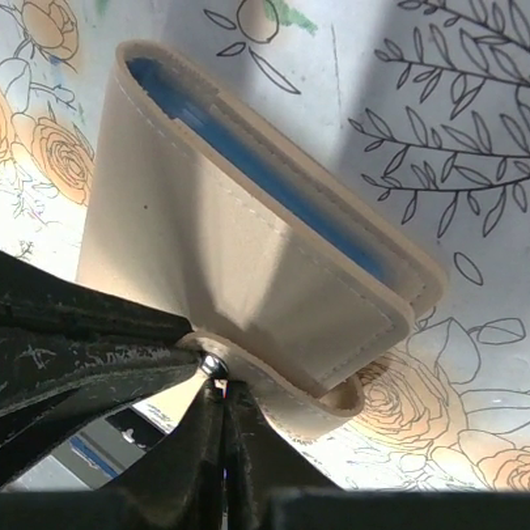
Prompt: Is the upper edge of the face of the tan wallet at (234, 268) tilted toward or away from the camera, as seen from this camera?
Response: Toward.

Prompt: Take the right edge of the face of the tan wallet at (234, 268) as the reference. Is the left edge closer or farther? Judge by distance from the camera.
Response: Farther.

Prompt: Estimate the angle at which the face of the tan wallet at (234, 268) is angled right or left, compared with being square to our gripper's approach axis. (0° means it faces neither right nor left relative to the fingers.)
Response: Left by 32 deg.

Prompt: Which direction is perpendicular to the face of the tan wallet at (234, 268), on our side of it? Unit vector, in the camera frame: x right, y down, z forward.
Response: [-0.49, 0.53, -0.69]

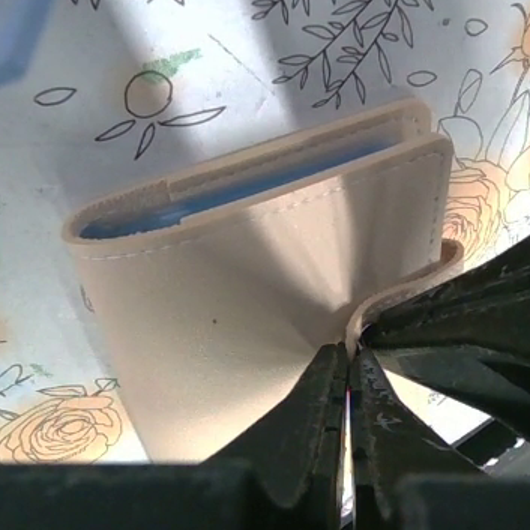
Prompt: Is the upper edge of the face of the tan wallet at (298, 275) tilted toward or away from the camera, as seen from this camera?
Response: Toward.

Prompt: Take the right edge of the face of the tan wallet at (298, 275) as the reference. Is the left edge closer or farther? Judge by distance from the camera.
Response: Closer.

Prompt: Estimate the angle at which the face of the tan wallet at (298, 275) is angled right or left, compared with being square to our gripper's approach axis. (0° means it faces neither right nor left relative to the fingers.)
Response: Right by 33 deg.

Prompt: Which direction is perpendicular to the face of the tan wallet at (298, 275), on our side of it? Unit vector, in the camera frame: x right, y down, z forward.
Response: [0.44, 0.53, -0.73]

